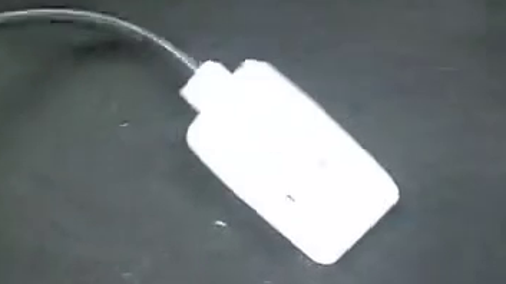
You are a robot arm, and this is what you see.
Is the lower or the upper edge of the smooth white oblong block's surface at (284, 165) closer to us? Upper.
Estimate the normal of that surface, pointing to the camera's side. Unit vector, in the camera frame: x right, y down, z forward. (-0.02, 0.24, -0.97)
